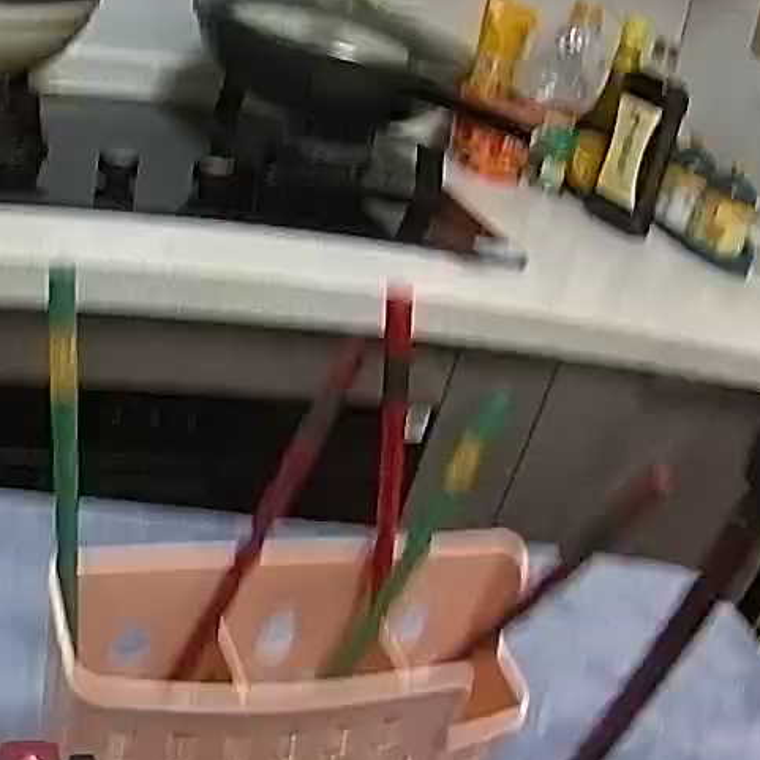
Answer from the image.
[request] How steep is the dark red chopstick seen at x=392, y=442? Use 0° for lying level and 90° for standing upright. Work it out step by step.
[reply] Ends: upper x=400, y=287; lower x=379, y=597
Axis, lower to upper (right, down, forward): [0.05, -0.88, -0.47]
Up: [0.29, -0.85, -0.44]
Result: 76 deg
